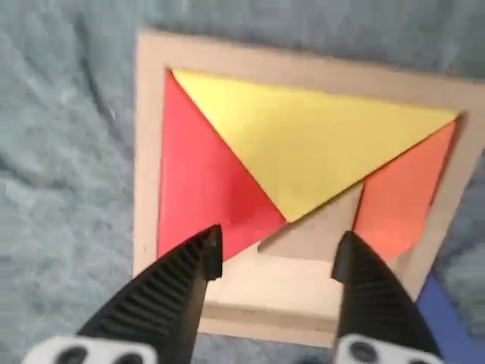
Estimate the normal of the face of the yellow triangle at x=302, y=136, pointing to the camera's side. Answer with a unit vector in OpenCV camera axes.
[-0.02, 0.41, -0.91]
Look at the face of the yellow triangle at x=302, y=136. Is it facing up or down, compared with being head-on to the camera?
Down.
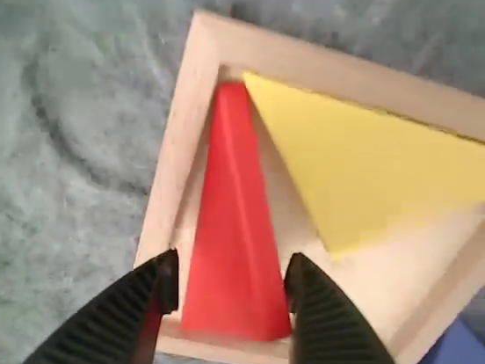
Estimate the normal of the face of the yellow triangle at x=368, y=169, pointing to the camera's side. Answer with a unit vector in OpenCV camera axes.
[0.09, 0.48, -0.88]
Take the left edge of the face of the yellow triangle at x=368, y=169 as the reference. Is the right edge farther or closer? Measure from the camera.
Farther.
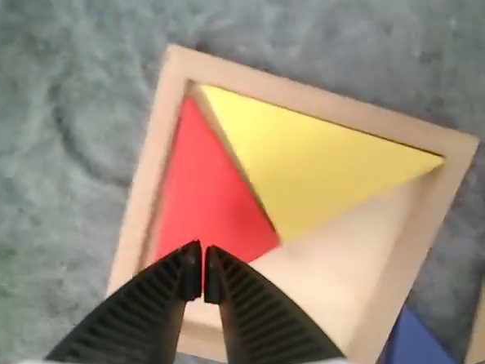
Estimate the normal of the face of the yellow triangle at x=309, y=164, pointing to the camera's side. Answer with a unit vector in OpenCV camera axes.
[0.06, 0.22, -0.97]
